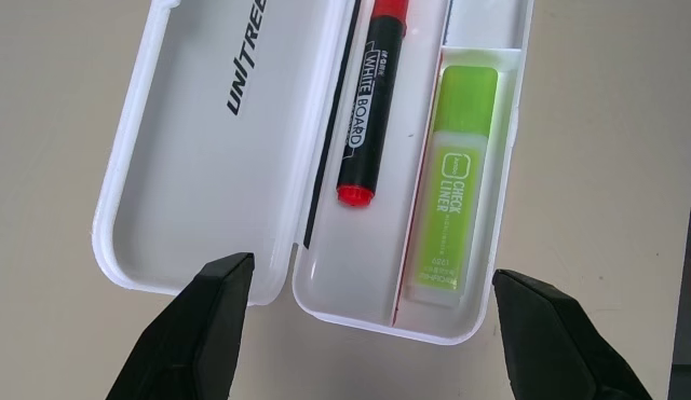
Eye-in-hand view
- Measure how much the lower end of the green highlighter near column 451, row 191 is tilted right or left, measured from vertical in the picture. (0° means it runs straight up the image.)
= Left by 8 degrees.
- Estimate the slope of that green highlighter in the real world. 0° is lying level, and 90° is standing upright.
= 1 degree.
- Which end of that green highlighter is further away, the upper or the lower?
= The upper end.
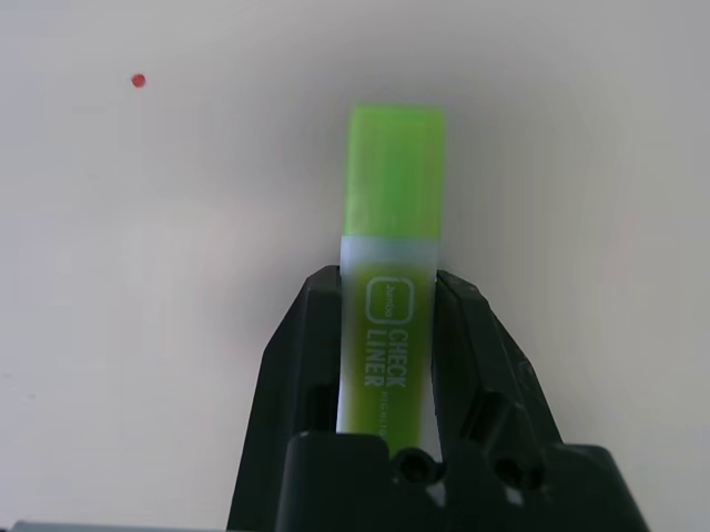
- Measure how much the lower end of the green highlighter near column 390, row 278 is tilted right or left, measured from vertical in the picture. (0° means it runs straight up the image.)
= Left by 5 degrees.
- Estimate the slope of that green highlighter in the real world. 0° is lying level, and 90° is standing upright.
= 1 degree.
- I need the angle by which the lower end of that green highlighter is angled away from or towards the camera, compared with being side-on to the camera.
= Away from the camera by 5 degrees.
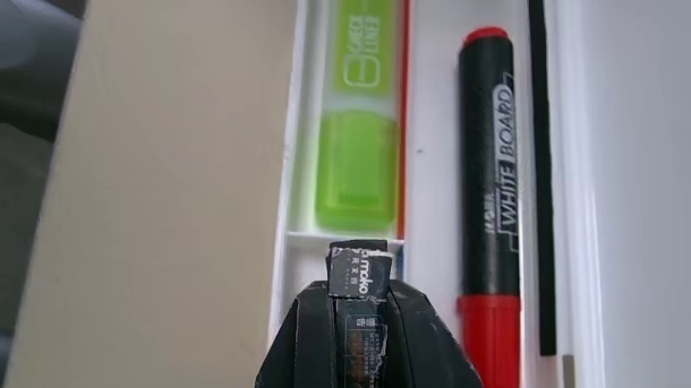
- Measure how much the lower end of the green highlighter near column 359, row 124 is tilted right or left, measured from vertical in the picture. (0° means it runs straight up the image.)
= Left by 3 degrees.
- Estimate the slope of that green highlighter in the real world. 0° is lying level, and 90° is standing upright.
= 2 degrees.
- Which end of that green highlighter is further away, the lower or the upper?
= The upper end.
